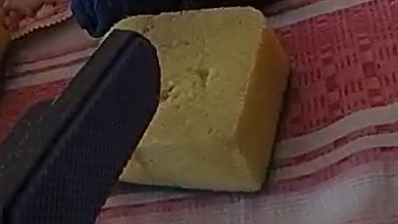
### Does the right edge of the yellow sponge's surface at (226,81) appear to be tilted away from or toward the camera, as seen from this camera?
Toward

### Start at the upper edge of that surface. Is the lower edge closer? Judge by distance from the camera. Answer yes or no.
Yes

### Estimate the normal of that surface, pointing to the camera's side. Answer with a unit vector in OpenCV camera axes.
(-0.41, -0.57, -0.72)

